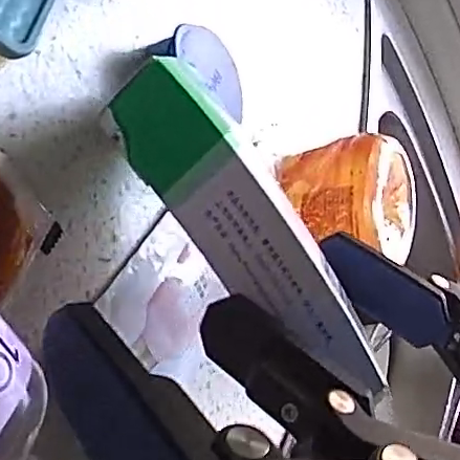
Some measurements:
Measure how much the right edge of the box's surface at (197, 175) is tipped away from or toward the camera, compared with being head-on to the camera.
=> 6 degrees toward
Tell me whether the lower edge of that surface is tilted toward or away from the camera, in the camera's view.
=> away
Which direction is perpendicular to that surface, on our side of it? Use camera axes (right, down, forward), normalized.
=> x=-0.06, y=0.39, z=-0.92
